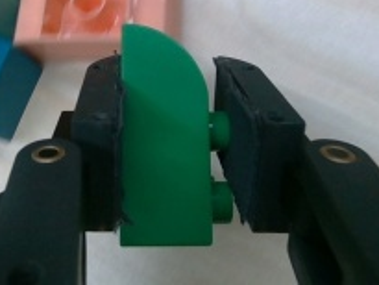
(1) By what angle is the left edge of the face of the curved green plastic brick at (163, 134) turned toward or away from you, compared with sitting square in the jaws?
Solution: 1 degree toward
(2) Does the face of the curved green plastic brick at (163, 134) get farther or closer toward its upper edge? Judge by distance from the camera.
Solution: farther
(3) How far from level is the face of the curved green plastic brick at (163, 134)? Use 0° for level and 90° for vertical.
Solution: 11 degrees
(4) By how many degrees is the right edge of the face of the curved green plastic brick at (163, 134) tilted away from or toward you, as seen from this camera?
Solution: 6 degrees away
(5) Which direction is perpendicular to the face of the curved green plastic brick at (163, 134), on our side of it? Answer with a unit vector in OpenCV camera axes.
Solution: x=0.16, y=-0.15, z=-0.98
